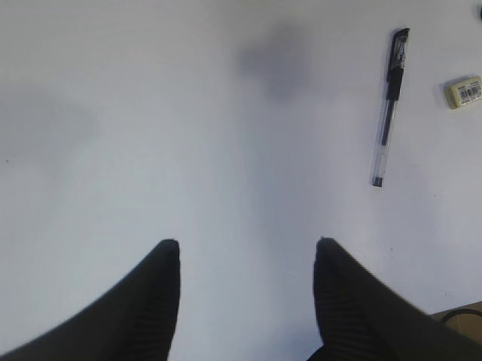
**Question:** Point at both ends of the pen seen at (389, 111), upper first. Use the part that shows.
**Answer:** (402, 28) and (376, 186)

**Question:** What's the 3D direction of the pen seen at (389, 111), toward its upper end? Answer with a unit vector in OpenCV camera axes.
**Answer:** (0.13, -0.98, -0.12)

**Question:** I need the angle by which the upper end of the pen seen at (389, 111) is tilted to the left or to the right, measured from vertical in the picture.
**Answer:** 9° right.

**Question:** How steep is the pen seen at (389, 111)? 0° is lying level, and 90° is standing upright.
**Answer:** 4°.

